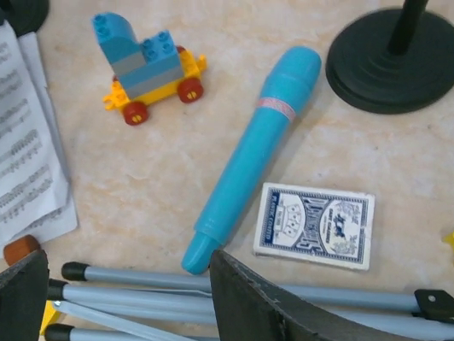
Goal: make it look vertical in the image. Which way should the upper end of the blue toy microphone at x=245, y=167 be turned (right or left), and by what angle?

turn it left by 28 degrees

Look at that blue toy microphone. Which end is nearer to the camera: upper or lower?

lower

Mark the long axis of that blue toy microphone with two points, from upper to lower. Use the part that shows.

x=309, y=48 and x=189, y=272

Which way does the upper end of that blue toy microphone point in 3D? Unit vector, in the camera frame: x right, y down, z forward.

x=0.45, y=-0.86, z=0.25

